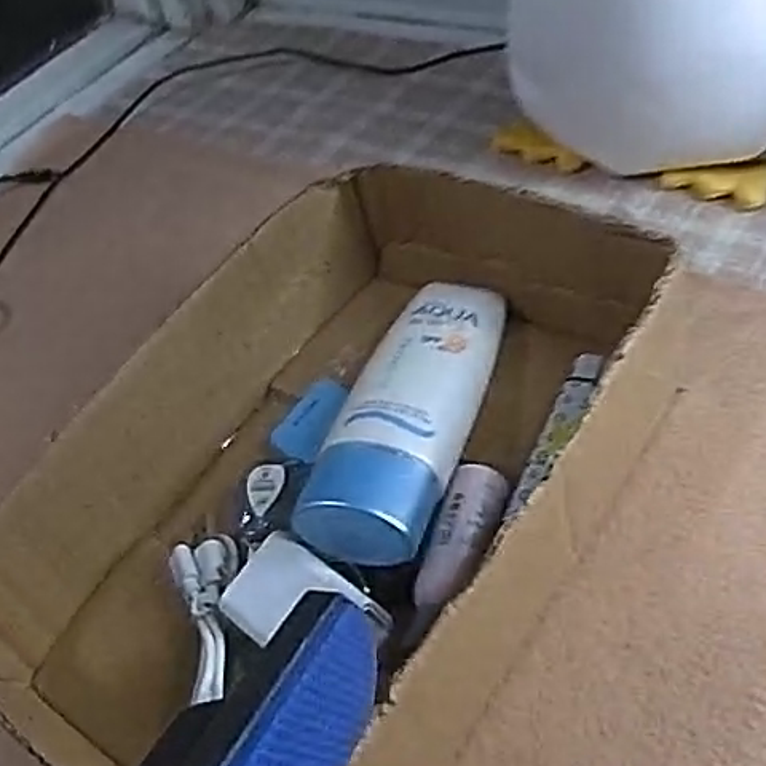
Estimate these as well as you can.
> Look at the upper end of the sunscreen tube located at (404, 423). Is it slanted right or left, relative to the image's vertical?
right
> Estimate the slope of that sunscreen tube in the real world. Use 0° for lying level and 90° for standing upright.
8°
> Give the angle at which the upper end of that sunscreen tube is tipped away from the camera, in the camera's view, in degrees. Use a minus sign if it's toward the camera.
45
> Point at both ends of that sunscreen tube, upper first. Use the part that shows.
(471, 281) and (341, 566)
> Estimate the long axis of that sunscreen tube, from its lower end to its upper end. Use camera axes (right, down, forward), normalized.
[0.33, -0.62, 0.71]
